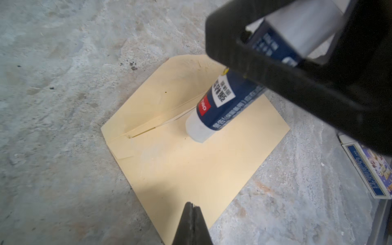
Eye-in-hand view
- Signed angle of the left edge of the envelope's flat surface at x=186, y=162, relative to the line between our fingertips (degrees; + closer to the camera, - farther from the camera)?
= 18
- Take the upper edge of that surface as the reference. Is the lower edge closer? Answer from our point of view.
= Yes.
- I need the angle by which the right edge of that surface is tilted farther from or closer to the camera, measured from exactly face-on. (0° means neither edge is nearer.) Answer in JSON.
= {"direction": "farther", "degrees": 18}
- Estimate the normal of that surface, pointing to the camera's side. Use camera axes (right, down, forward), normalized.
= x=0.37, y=-0.41, z=-0.84
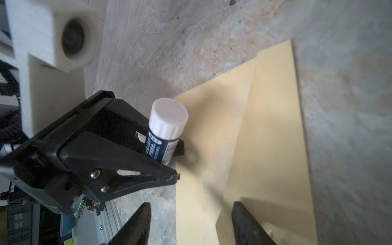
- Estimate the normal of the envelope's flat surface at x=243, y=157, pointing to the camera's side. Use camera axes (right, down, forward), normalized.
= x=-0.66, y=-0.10, z=-0.74
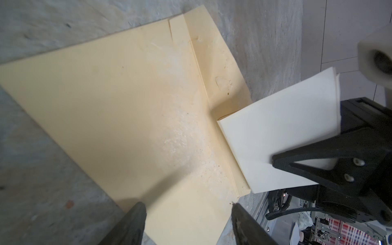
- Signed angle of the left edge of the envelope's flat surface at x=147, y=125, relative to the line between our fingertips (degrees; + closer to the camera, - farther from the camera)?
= 42
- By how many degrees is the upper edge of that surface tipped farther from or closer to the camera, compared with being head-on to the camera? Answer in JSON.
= {"direction": "closer", "degrees": 4}
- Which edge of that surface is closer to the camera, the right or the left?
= The left edge.
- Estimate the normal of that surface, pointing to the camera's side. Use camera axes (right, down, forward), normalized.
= x=0.71, y=0.05, z=-0.70
